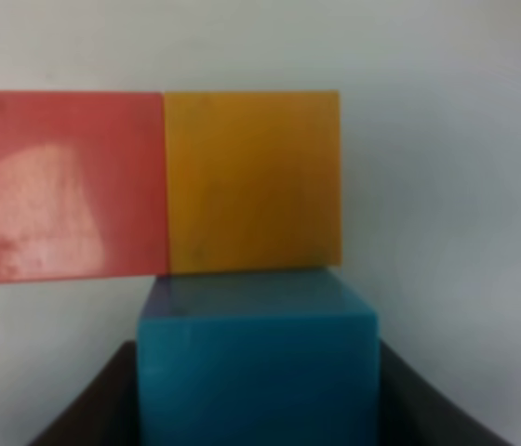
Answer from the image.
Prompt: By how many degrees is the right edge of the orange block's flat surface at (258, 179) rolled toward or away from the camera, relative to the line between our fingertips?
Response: 7° away from the camera.

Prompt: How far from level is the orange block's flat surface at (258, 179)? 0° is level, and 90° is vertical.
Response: 1°.

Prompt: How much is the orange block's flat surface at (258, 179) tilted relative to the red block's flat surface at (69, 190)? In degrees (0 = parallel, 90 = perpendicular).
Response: 1°.

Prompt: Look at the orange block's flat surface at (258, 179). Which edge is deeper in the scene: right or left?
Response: The right edge.

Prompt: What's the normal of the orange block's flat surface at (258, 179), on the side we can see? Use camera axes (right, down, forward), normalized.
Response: x=0.20, y=0.05, z=-0.98

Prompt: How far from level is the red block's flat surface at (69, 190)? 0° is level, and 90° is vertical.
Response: 1°.

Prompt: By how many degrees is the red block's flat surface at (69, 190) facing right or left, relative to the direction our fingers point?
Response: 8° right.

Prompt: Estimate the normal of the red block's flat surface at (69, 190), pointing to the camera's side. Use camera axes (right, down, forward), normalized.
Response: x=0.19, y=0.04, z=-0.98

